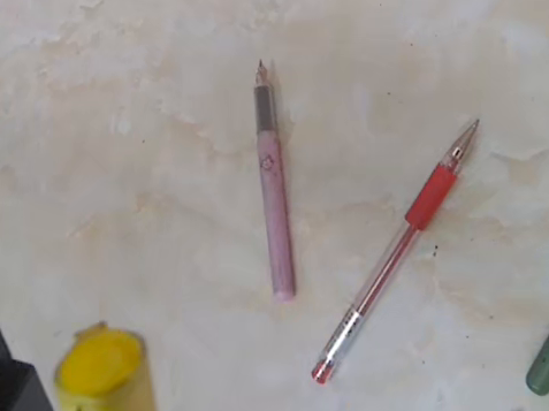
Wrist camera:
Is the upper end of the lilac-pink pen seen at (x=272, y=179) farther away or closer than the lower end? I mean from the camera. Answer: Farther away
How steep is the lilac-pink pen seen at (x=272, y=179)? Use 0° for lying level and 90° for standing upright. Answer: 0°
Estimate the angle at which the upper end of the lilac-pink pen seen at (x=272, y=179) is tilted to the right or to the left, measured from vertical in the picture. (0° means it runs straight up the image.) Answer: To the left by 6°
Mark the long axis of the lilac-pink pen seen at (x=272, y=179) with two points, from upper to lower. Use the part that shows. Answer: (x=260, y=64) and (x=285, y=300)
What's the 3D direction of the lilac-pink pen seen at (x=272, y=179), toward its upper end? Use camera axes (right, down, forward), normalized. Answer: [-0.11, -0.96, 0.25]
